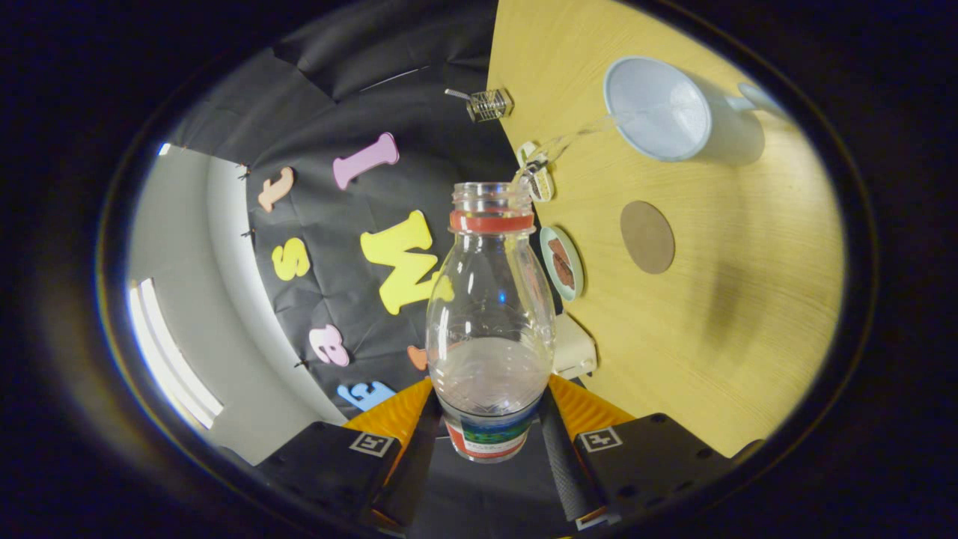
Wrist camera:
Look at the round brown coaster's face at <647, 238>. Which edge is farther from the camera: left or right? the left edge
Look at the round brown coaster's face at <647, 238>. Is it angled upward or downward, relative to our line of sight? downward
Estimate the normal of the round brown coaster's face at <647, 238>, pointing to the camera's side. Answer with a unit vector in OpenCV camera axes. (-0.97, 0.25, 0.02)
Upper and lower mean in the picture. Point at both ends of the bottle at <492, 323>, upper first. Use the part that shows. <487, 182> and <495, 462>
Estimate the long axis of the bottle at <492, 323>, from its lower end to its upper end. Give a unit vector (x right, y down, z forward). (-0.03, -1.00, -0.06)
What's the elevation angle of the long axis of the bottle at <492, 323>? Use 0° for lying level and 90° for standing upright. 14°
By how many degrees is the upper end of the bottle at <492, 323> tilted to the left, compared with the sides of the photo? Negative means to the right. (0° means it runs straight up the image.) 2
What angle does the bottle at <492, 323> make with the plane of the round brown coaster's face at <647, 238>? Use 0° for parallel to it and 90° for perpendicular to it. 13°
